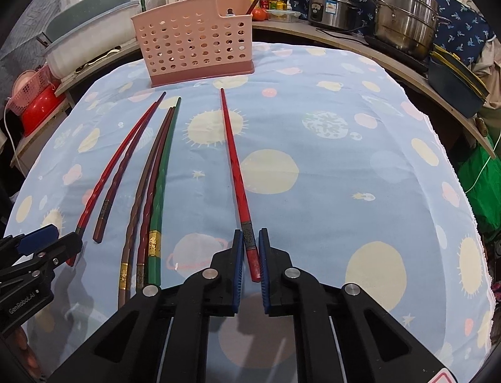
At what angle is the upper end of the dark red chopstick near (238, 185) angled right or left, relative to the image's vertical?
Left by 11 deg
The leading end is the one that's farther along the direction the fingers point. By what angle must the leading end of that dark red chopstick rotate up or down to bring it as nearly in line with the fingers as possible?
Turn it down by 39 deg
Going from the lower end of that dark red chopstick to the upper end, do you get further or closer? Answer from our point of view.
Further
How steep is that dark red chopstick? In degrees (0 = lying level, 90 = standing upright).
1 deg
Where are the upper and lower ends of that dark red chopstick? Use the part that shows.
(221, 88) and (258, 281)
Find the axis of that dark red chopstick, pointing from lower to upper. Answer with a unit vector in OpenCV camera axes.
x=-0.19, y=-0.81, z=0.56
